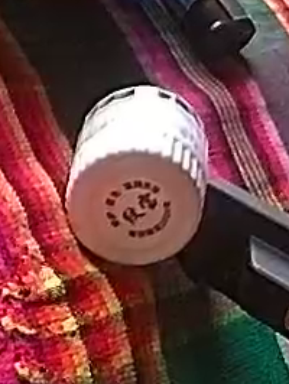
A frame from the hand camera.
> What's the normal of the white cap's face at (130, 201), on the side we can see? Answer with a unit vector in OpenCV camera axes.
(-0.03, 0.64, -0.77)
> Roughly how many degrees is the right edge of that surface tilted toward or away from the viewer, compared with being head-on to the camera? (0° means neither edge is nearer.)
toward the viewer by 4 degrees
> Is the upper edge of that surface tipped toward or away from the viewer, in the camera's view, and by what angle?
toward the viewer by 40 degrees
